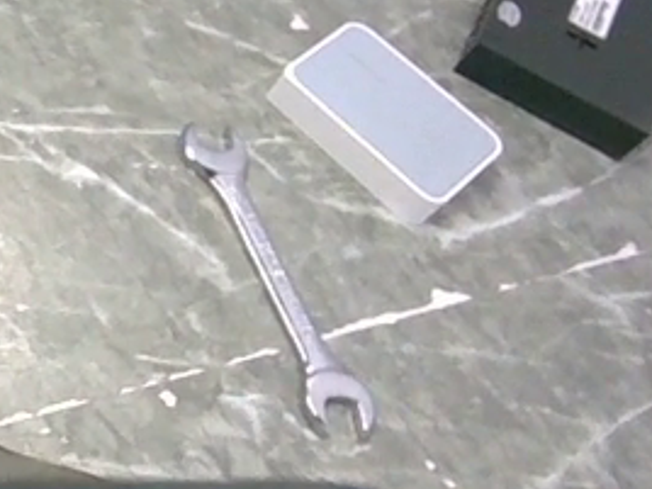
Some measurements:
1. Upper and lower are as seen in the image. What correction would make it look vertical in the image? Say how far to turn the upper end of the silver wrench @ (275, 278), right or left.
turn it right by 26 deg
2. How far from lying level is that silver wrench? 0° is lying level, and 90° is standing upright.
1 deg
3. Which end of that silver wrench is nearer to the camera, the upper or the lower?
the lower end
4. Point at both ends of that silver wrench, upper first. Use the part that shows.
(200, 122) and (356, 445)
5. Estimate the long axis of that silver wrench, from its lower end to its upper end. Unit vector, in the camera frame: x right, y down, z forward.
x=-0.41, y=-0.85, z=0.33
